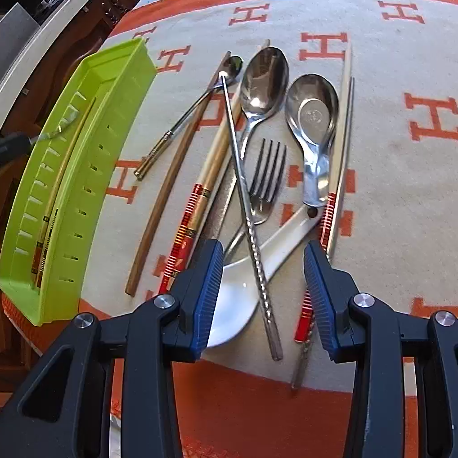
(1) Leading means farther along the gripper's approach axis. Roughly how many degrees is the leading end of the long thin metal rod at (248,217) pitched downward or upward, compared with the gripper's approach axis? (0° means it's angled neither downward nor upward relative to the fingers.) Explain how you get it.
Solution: Ends: upper (222,73); lower (278,360)
Axis, lower to upper (right, down, forward): (-0.15, -0.93, 0.32)
Fingers: (0.11, -0.42, 0.90)
Result: Up by 47°.
